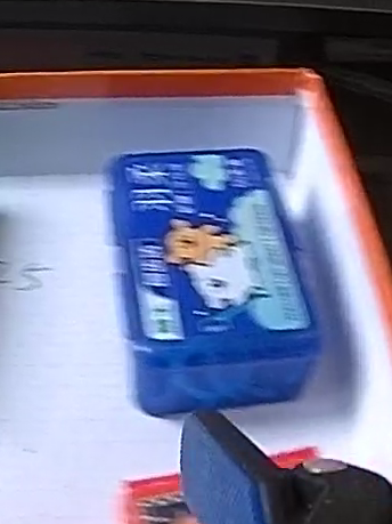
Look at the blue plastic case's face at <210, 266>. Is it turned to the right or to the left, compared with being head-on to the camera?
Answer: Right
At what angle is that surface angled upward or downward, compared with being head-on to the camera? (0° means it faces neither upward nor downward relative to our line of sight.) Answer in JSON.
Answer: {"direction": "up", "degrees": 41}
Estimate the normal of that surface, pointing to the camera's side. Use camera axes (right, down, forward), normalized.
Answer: x=0.09, y=-0.65, z=-0.75
